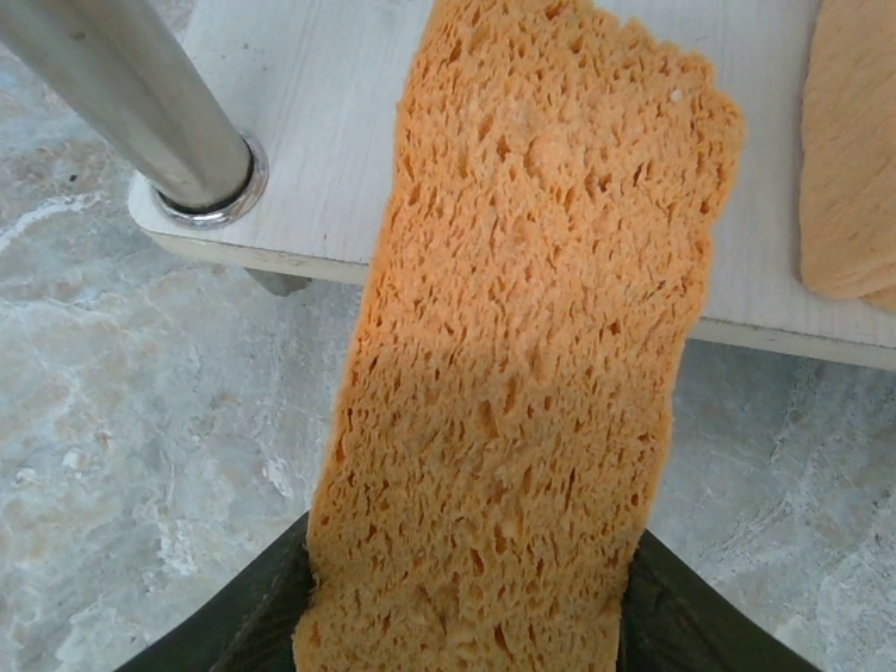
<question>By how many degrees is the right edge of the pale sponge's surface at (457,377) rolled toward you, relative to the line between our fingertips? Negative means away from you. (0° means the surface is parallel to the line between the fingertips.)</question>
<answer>3</answer>
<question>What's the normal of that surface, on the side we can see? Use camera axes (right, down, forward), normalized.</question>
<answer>[-0.08, -0.01, -1.00]</answer>
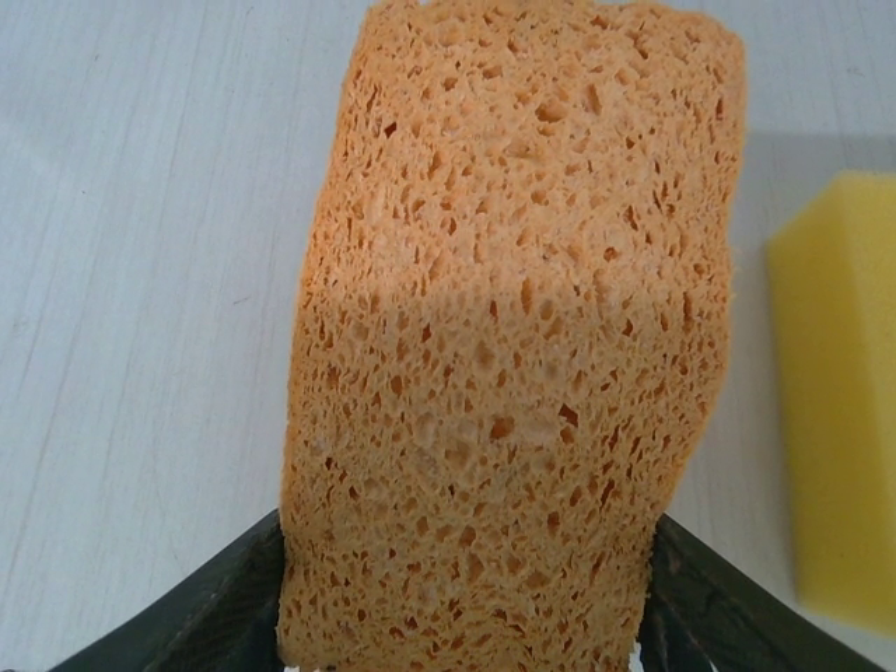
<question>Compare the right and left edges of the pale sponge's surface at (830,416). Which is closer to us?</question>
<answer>the right edge</answer>
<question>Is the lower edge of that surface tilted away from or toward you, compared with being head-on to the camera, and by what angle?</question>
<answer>3° toward me</answer>
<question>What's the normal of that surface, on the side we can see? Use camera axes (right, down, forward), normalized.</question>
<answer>[-1.00, -0.07, 0.02]</answer>
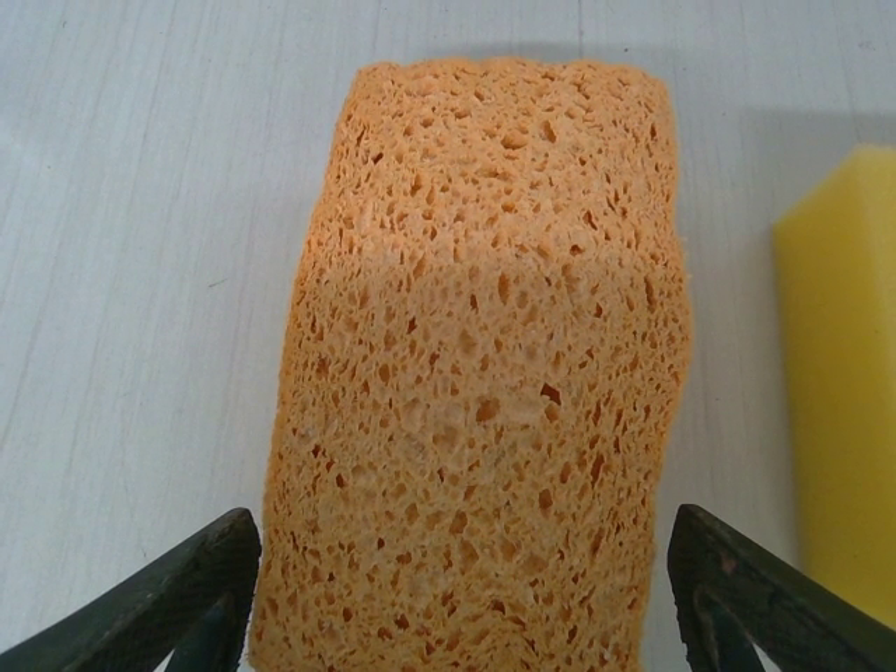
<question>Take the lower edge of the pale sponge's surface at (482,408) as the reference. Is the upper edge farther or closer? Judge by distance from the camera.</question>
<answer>farther</answer>
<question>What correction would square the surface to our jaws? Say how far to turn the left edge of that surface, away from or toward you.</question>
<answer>turn it 1° toward me</answer>
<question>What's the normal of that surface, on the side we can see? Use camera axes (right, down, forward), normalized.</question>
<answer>[-0.04, -0.27, -0.96]</answer>
